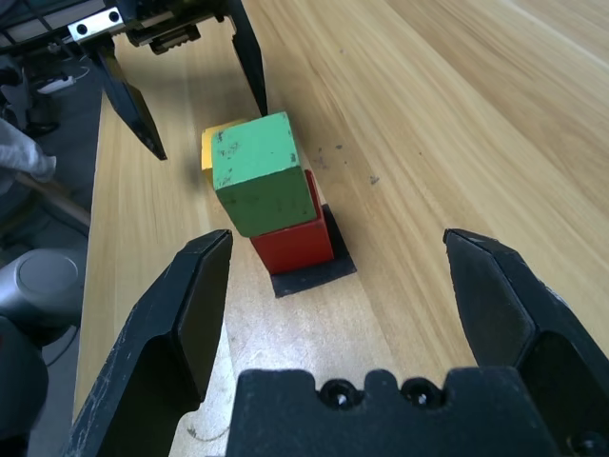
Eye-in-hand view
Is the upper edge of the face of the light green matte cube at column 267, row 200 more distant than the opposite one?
No.
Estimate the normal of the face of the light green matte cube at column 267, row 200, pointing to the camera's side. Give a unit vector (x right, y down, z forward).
x=0.19, y=0.75, z=-0.63
